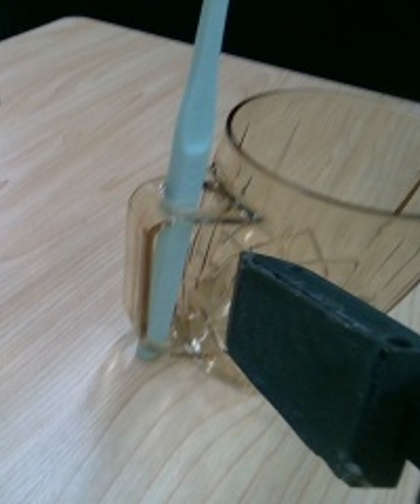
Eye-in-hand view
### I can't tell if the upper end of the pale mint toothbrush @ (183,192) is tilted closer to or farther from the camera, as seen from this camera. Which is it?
closer to the camera

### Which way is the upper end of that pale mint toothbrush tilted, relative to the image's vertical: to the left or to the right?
to the right

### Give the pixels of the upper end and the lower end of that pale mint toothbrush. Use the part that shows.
(218,0) and (151,360)

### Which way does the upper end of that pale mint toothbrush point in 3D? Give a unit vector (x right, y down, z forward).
(0.19, -0.82, -0.54)

